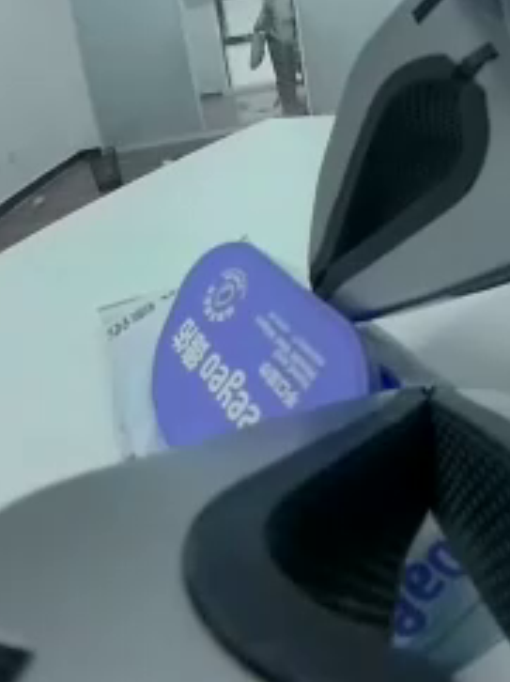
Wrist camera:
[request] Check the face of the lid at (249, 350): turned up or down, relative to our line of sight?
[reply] up
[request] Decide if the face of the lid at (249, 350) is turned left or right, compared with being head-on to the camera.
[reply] left
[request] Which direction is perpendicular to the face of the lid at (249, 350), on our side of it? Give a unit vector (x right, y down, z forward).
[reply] (-0.69, -0.22, -0.69)
